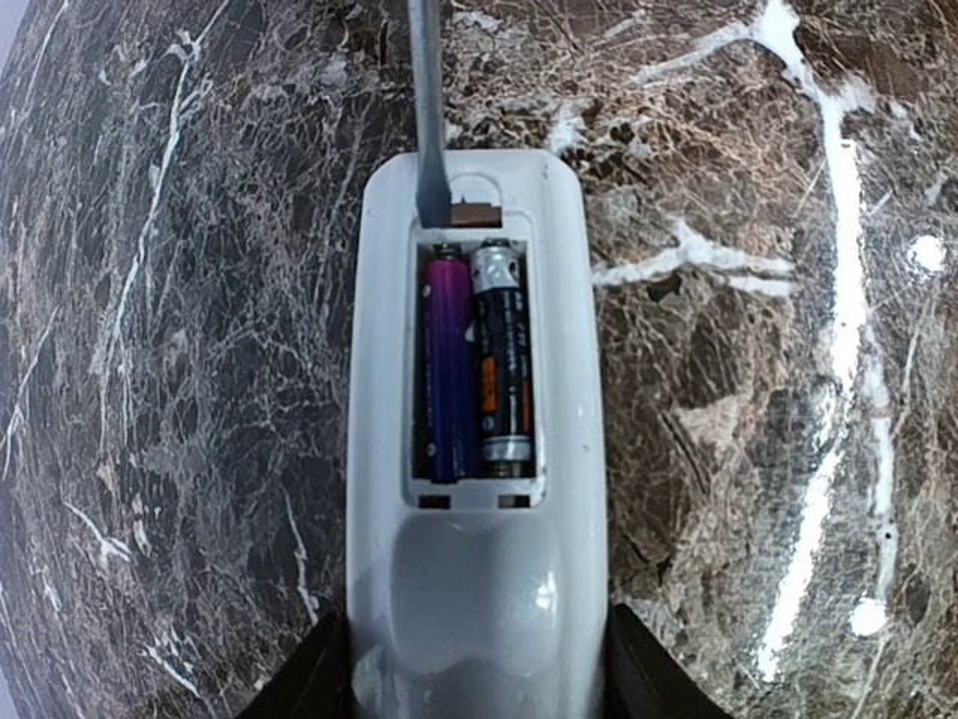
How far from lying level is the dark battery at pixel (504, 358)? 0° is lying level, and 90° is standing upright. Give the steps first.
Ends: upper (497, 240); lower (510, 477)
Axis, lower to upper (right, down, forward): (-0.04, -0.96, 0.28)
Up: (-0.33, 0.01, -0.94)
Result: 15°.
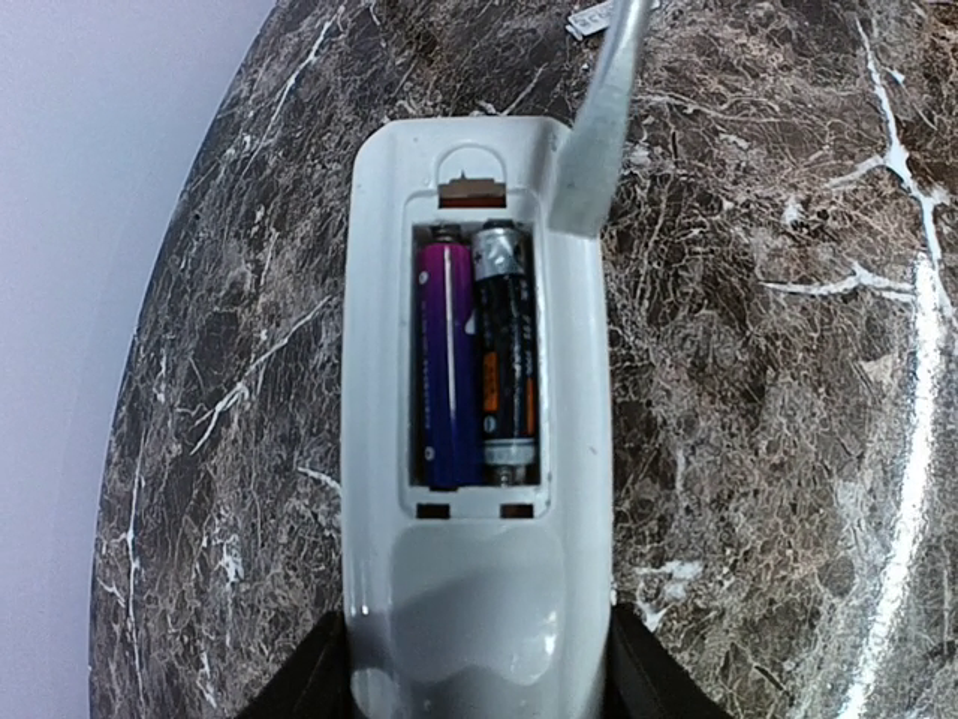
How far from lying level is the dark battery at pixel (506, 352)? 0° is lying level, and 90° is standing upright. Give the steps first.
Ends: upper (497, 220); lower (513, 484)
Axis, lower to upper (right, down, forward): (-0.05, -0.99, 0.15)
Up: (-0.44, -0.23, -0.87)
Result: 7°.
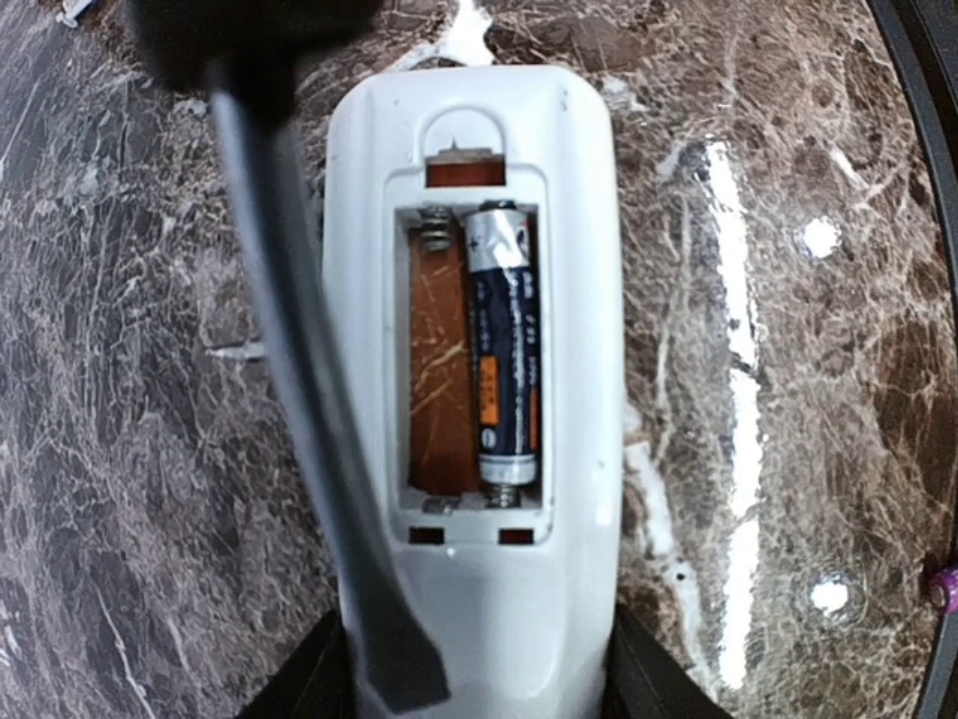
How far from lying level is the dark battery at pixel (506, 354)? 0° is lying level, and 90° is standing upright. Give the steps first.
Ends: lower (511, 505); upper (499, 202)
Axis, upper to lower (right, down, forward): (0.04, 1.00, 0.01)
Up: (-0.19, -0.05, -0.98)
Result: 4°.
